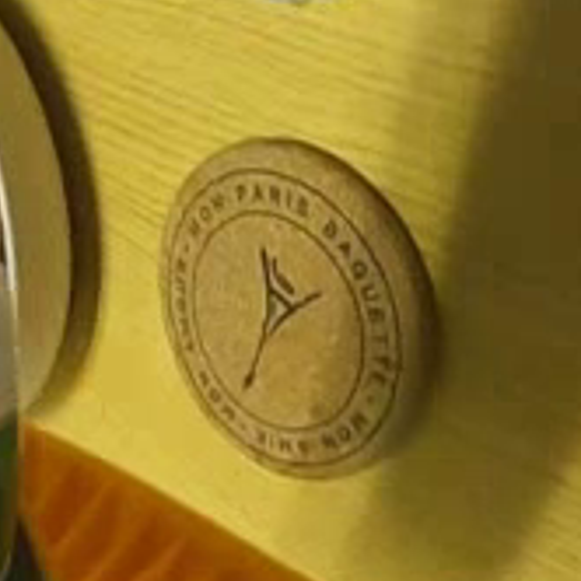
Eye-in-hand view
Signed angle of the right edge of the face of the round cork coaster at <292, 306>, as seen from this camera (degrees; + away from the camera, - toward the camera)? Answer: -47
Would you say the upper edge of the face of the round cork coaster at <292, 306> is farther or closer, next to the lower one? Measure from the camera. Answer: closer
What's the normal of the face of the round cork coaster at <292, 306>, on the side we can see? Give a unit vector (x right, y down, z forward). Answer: x=-0.70, y=0.27, z=-0.66
